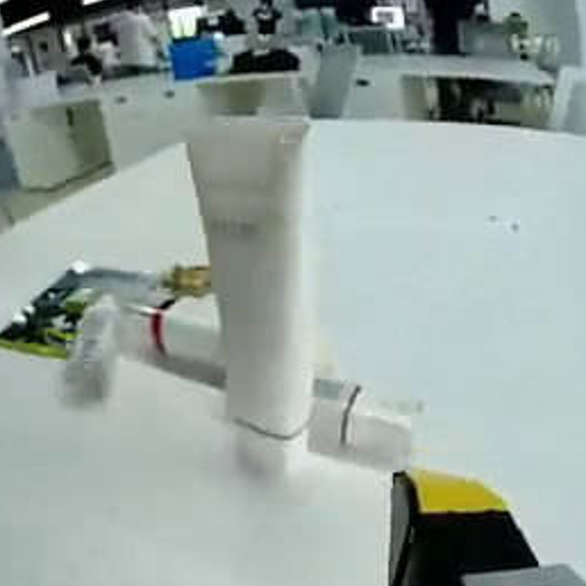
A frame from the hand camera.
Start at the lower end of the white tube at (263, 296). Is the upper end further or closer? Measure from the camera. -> Closer
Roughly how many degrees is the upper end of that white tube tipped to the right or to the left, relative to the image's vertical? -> 5° left
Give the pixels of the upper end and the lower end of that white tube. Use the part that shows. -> (240, 119) and (272, 473)
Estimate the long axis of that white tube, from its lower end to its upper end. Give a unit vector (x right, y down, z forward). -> [-0.06, -0.89, -0.45]
